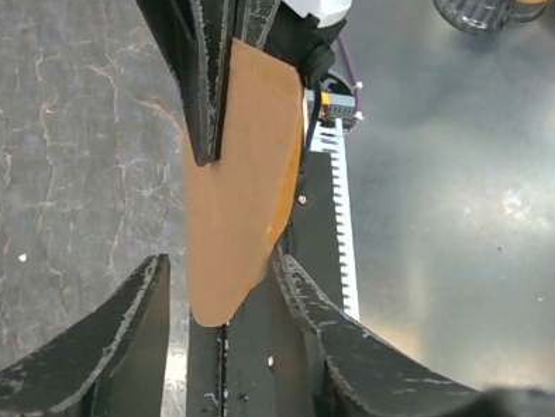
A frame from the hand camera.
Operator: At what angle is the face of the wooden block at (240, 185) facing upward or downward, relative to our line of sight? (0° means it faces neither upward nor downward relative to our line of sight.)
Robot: 1° downward
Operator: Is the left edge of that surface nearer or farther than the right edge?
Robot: farther
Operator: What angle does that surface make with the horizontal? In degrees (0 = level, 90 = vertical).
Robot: 85°
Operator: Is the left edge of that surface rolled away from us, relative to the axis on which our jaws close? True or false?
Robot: true
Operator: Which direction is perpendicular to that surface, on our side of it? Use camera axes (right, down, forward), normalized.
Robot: [-0.91, 0.02, -0.40]
